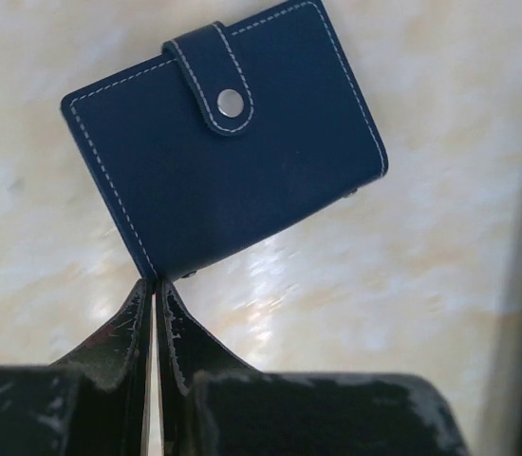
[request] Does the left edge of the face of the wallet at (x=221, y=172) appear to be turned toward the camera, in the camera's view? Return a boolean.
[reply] True
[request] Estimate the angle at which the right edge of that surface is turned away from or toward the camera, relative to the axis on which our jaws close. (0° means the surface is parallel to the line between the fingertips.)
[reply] Away from the camera by 10°.
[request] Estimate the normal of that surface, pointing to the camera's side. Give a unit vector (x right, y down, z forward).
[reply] [0.40, 0.05, -0.92]
